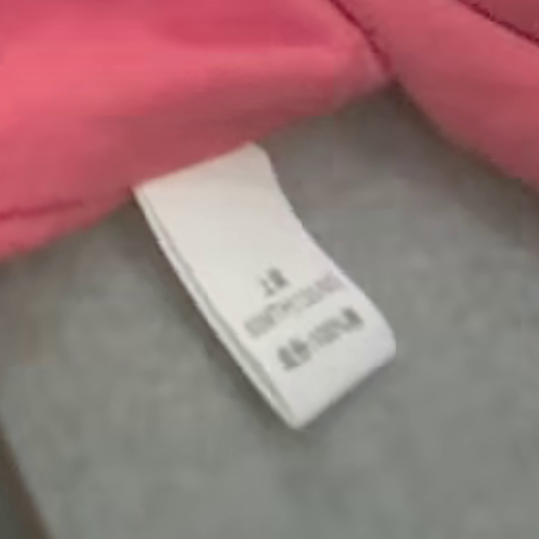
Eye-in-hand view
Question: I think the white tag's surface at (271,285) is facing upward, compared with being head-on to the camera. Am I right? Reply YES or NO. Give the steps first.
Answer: Normal (right, down, forward): [0.57, -0.44, -0.70]
Result: YES

